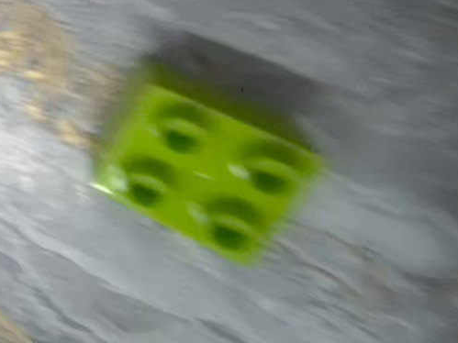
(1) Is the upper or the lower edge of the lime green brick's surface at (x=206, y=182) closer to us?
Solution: upper
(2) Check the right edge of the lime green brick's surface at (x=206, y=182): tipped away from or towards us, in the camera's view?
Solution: away
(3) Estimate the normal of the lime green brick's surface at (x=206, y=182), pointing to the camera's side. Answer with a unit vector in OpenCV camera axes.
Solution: (0.15, 0.44, -0.89)
